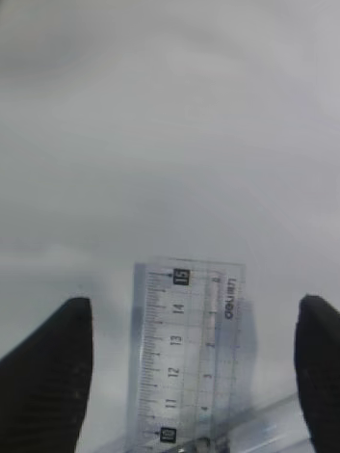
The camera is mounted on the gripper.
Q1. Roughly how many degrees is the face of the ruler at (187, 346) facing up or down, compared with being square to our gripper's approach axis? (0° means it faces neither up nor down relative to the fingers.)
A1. up by 24 degrees

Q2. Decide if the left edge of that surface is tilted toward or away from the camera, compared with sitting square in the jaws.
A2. away

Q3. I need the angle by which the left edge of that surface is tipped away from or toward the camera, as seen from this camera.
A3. away by 9 degrees

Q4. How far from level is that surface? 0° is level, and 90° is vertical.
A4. 0 degrees

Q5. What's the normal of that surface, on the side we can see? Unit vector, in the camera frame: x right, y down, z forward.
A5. [-0.18, -0.01, -0.98]

